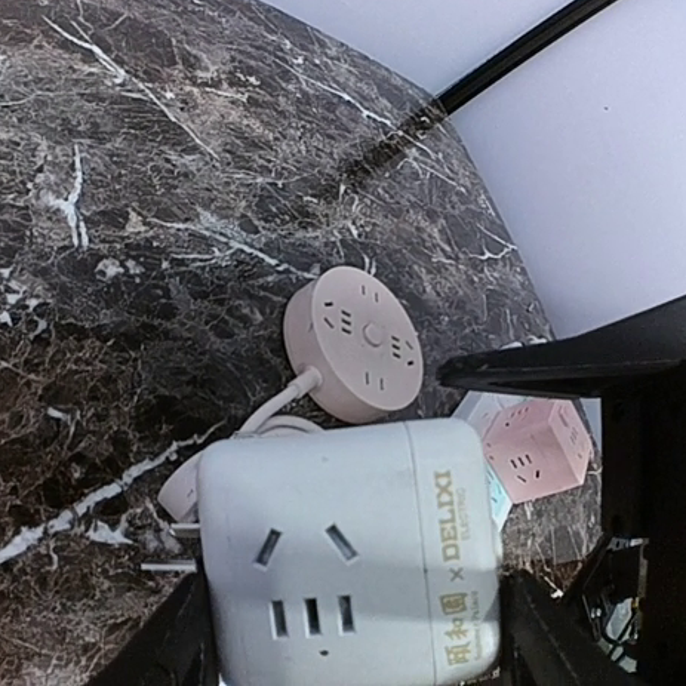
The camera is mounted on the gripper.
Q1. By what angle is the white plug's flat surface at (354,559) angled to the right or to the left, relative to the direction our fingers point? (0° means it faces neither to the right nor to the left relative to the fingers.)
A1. 0 deg

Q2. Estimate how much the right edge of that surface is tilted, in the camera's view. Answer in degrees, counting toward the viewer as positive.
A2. 1

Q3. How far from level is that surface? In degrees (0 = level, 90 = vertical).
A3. 48 deg

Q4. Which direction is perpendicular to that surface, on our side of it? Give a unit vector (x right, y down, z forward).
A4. x=-0.04, y=-0.24, z=-0.97

